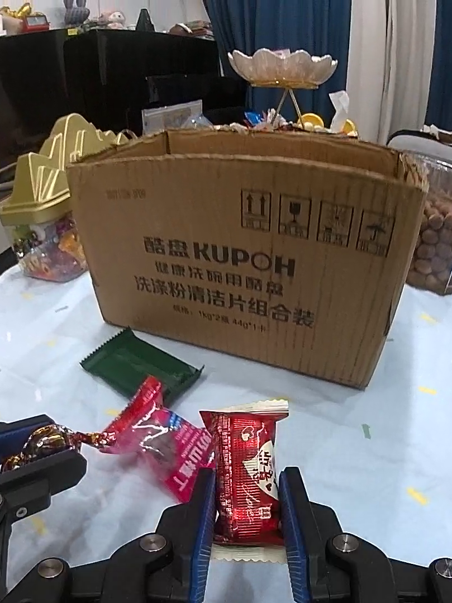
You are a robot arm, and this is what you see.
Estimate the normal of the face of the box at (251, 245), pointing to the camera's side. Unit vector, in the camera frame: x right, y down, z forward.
x=-0.40, y=0.55, z=-0.73

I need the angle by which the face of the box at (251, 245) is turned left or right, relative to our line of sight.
22 degrees left.

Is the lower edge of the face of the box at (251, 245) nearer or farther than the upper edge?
Farther.

